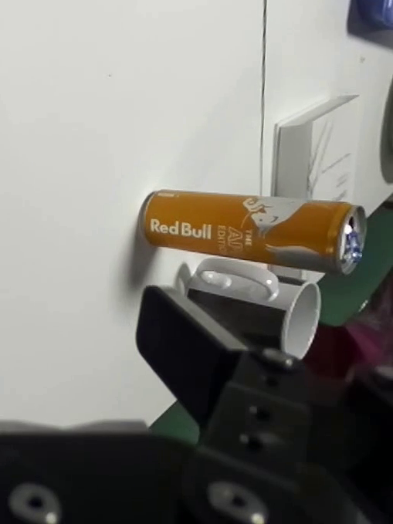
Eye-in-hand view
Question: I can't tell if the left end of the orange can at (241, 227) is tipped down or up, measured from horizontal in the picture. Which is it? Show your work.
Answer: Ends: left (141, 212); right (363, 245)
Result: Up.

